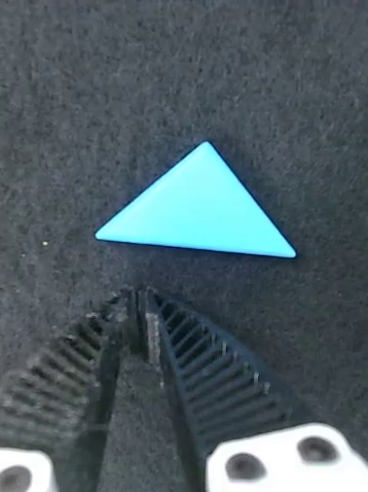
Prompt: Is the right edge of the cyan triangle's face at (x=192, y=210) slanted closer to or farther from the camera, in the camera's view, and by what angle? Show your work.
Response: Normal (right, down, forward): (0.01, 0.23, -0.97)
Result: 2° farther from the camera

